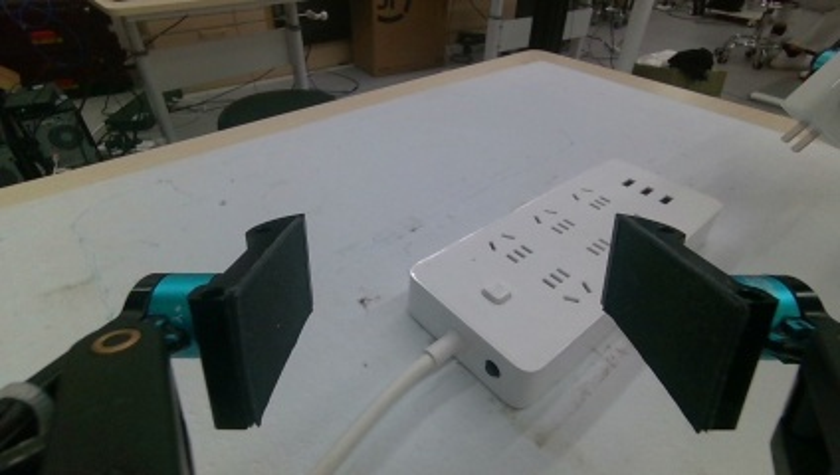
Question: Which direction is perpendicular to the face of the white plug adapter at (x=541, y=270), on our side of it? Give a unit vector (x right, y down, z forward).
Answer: x=0.03, y=-0.78, z=-0.62

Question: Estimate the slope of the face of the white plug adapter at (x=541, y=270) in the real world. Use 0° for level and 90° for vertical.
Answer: 0 degrees

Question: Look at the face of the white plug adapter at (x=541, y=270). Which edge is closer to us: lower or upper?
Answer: Lower

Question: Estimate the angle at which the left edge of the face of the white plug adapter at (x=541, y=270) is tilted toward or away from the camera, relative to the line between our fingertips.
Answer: 2 degrees toward

